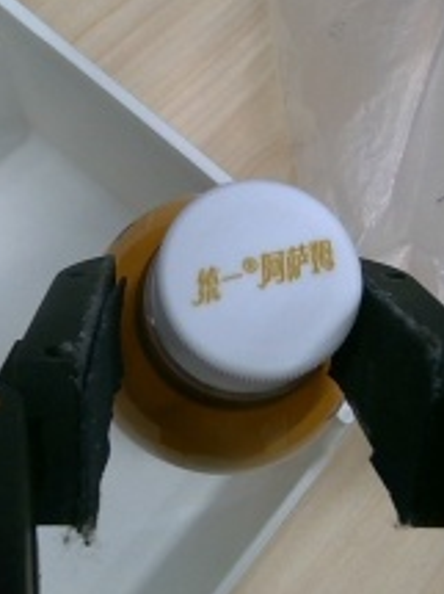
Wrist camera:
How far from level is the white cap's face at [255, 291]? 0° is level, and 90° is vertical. 6°
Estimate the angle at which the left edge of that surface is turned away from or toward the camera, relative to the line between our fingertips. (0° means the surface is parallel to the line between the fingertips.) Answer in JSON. {"direction": "toward", "degrees": 7}
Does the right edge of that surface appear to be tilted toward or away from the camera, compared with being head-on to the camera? Away
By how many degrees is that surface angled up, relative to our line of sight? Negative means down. 10
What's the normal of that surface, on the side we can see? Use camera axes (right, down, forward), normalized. (0.20, -0.16, -0.97)
